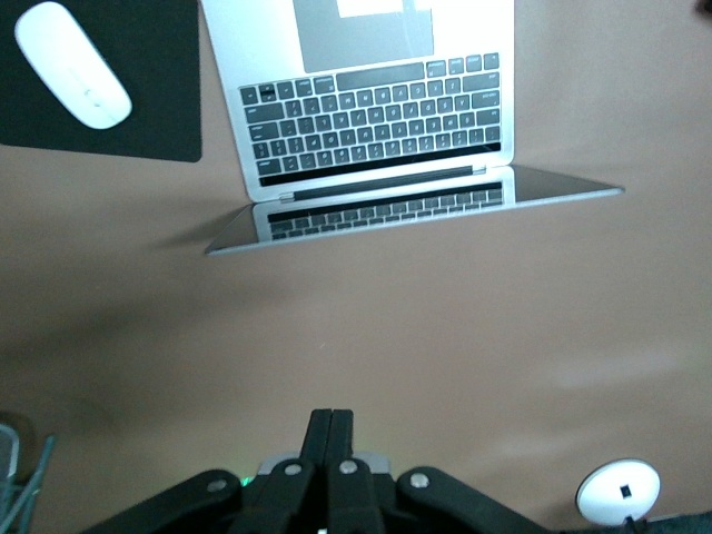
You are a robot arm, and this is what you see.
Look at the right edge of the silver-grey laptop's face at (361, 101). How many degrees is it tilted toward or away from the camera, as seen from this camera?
away from the camera by 6 degrees

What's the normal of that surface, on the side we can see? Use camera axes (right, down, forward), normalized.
(0.09, 0.37, -0.92)

